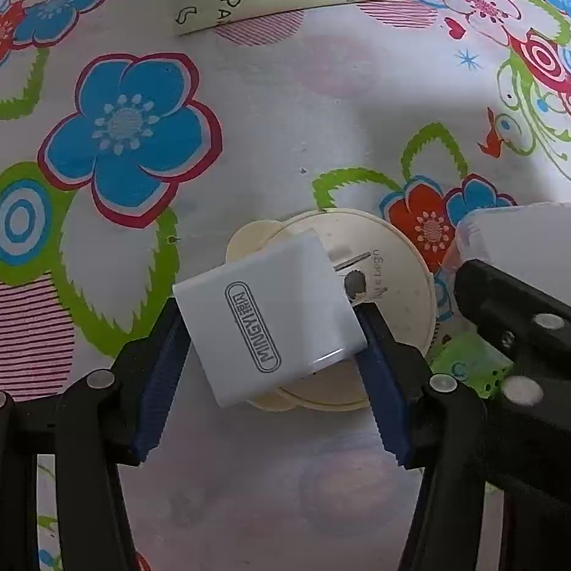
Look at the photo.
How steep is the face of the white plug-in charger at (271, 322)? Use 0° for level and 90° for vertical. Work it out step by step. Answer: Normal (right, down, forward): [0.05, -0.15, -0.99]
Up: [0.06, -0.15, -0.99]
Result: 1°
